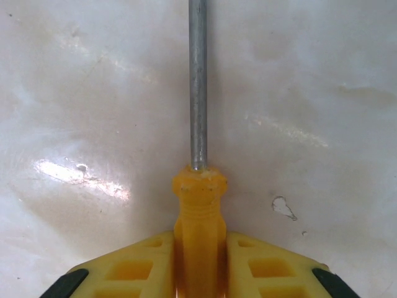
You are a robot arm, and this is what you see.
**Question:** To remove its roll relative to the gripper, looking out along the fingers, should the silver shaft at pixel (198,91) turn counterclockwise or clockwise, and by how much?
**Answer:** 0 deg

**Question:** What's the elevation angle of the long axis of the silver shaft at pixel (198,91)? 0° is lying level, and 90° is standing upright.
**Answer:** 3 deg

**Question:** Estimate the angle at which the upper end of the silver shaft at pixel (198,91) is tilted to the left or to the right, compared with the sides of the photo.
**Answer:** 0 deg

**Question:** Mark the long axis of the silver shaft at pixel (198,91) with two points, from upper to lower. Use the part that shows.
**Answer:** (198,0) and (198,169)

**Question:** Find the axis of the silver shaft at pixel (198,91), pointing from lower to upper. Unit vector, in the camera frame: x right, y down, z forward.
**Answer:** x=0.00, y=-0.98, z=-0.19

